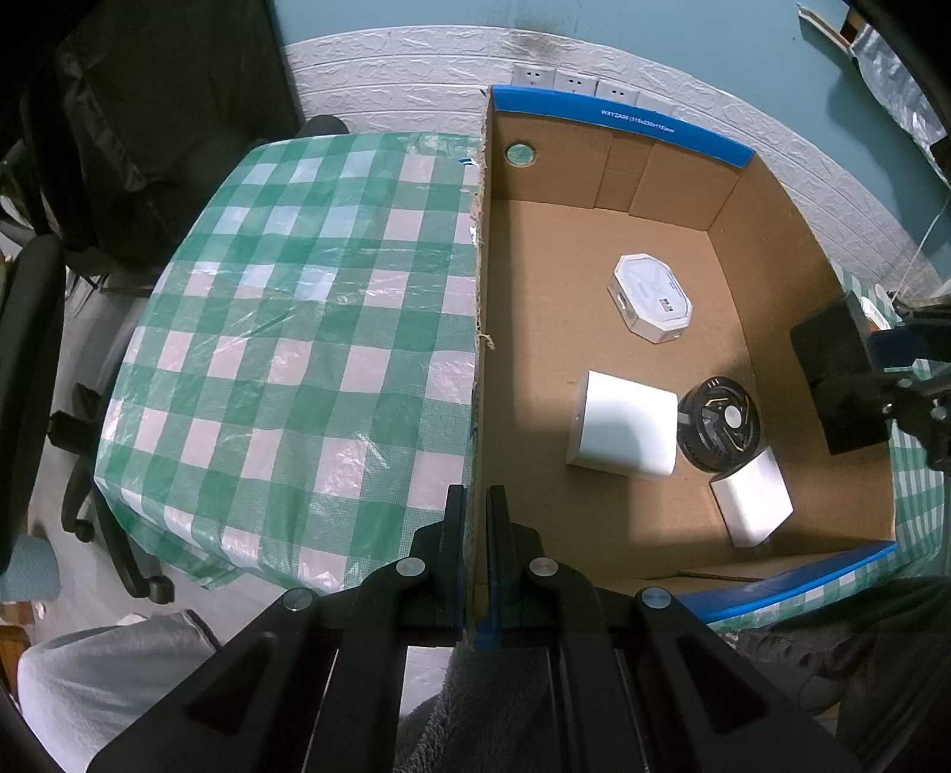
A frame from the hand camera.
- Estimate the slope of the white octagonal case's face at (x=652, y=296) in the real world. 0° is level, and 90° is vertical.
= 8 degrees.
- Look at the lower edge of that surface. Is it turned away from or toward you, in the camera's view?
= Toward me.
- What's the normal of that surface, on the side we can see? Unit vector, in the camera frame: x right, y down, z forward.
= (-0.03, -0.36, -0.93)
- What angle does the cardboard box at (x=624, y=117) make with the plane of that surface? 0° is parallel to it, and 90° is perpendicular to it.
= 2 degrees.
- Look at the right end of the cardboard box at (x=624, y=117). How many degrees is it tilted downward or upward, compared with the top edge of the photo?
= Downward by 14 degrees.
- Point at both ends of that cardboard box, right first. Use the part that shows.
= (x=752, y=163) and (x=491, y=98)
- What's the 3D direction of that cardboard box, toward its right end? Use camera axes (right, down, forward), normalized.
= (1.00, 0.07, -0.02)
